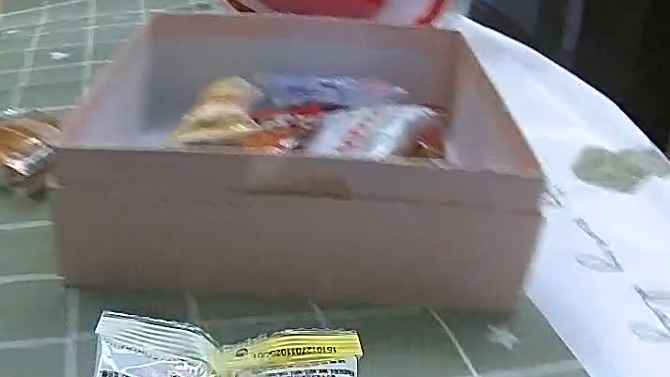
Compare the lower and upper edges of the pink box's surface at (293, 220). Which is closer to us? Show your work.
Normal (right, down, forward): (0.02, 0.43, -0.90)
Result: Upper
